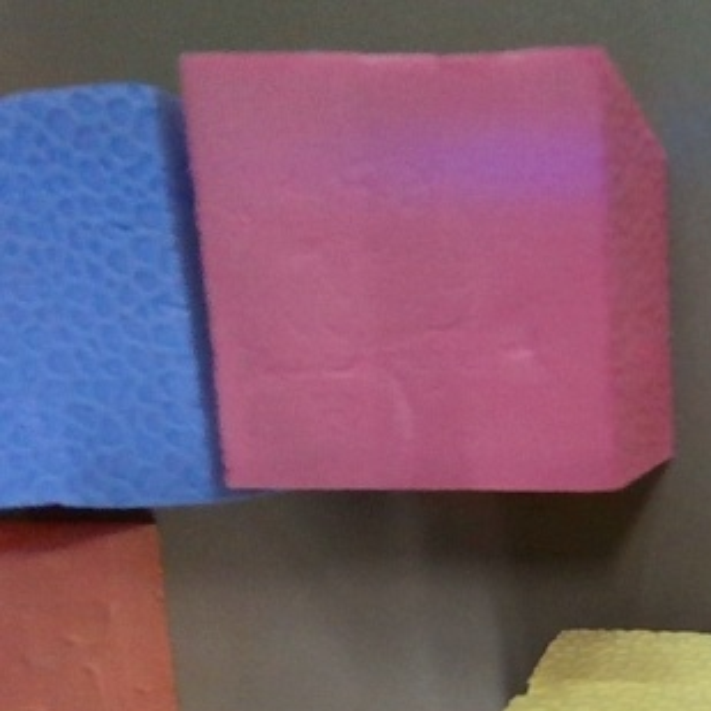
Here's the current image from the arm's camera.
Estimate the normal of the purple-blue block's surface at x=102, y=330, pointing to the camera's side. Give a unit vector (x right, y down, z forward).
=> [-0.43, -0.03, -0.90]
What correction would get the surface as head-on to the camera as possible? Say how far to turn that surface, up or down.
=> Turn it down by 2 deg
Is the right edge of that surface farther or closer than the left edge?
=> Closer
